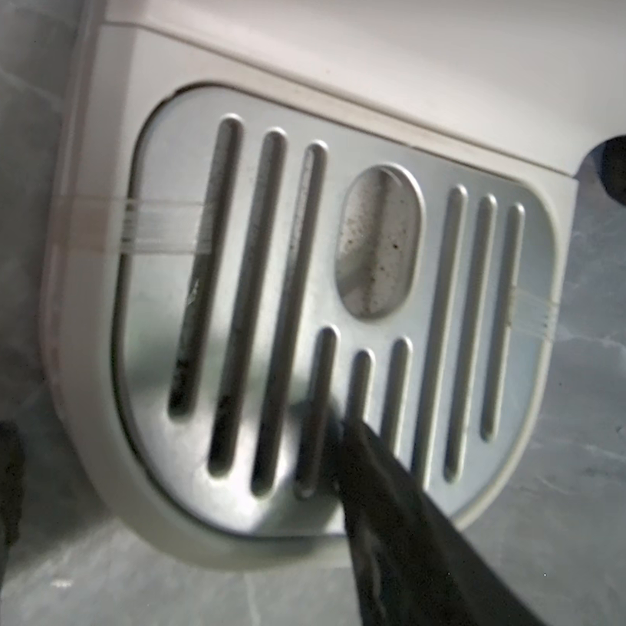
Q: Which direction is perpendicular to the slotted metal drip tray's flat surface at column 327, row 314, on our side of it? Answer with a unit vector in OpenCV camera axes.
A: (0.57, 0.22, -0.79)
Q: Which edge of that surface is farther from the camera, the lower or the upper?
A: Lower.
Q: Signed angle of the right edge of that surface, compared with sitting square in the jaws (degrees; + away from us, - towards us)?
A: 21
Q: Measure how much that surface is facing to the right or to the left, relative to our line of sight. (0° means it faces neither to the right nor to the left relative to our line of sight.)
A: 37 deg right.
